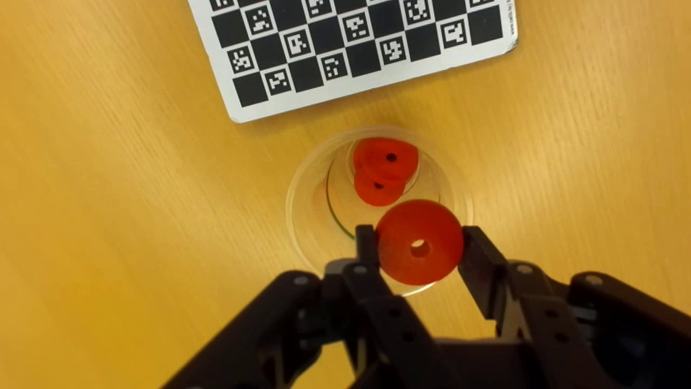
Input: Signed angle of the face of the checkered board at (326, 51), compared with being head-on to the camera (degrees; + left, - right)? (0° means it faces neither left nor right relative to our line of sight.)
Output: 6
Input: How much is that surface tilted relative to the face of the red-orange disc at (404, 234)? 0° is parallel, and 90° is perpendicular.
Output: 2 deg
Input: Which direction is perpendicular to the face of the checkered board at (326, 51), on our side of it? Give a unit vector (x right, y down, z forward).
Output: x=-0.05, y=0.32, z=-0.95
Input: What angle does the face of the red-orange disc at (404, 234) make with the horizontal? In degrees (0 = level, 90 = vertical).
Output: 6 deg
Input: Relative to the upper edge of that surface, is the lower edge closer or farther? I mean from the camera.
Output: farther
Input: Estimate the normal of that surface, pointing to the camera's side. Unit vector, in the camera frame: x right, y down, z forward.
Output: x=-0.04, y=0.29, z=-0.96
